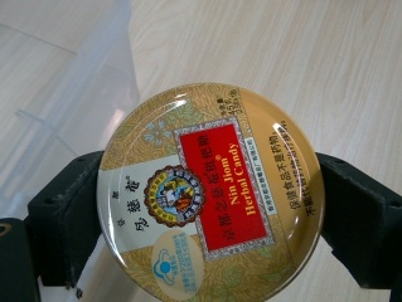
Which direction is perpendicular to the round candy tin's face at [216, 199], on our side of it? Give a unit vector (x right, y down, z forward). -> x=0.09, y=-0.18, z=-0.98
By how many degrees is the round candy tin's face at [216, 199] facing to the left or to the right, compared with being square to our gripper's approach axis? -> to the right by 1°
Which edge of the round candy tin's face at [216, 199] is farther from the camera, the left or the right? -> the right edge
